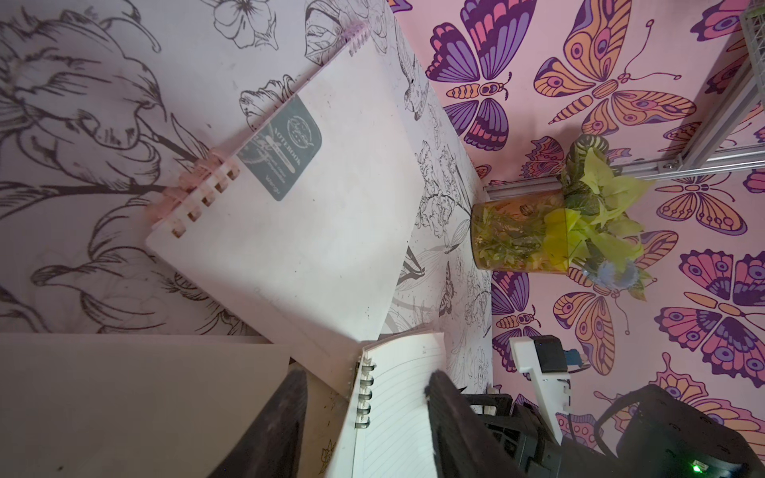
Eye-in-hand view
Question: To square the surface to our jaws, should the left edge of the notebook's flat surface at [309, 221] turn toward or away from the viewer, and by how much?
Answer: Turn it away from the viewer by 56 degrees.

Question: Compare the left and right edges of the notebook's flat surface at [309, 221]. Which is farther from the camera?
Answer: The right edge.

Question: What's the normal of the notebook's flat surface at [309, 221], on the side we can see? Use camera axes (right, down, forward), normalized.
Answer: (0.85, -0.06, -0.52)

